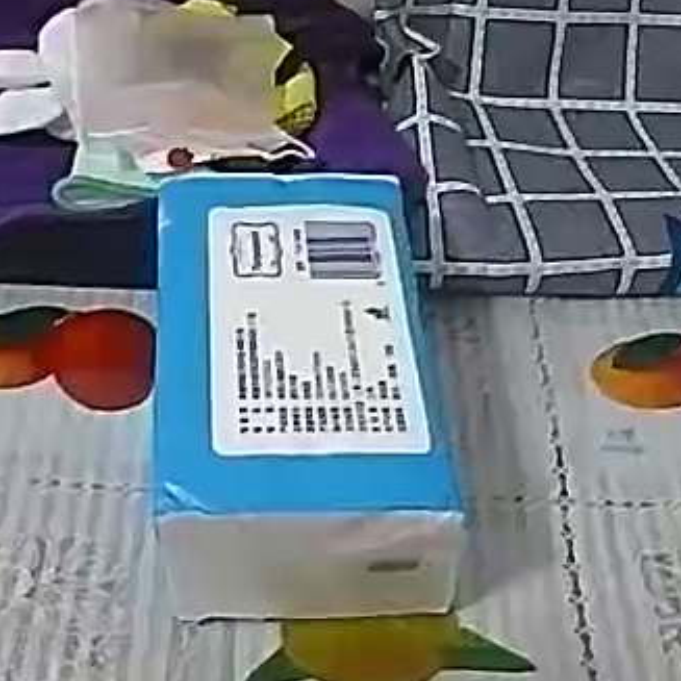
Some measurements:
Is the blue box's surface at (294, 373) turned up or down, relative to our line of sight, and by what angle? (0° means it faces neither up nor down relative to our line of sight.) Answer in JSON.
{"direction": "up", "degrees": 44}
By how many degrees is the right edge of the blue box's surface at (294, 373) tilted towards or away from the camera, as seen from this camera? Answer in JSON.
{"direction": "away", "degrees": 4}
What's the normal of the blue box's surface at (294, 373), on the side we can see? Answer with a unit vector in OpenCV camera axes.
x=0.08, y=-0.71, z=-0.70
